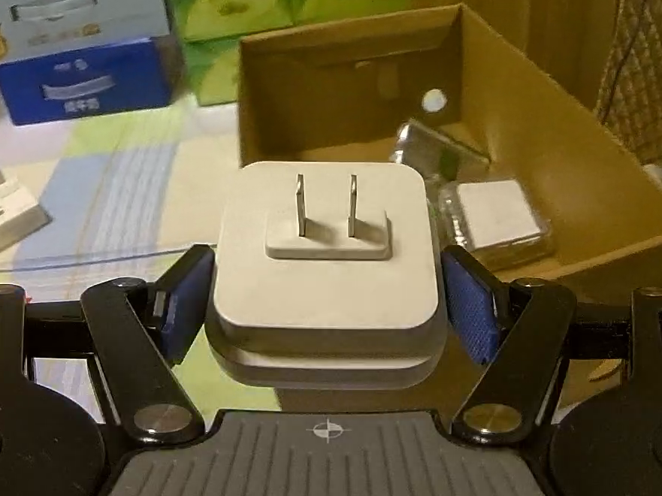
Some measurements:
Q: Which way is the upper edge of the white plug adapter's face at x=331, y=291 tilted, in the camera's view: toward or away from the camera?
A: Away
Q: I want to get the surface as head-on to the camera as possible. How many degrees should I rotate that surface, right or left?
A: 0°
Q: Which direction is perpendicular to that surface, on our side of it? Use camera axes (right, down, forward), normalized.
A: x=0.00, y=-0.57, z=-0.82
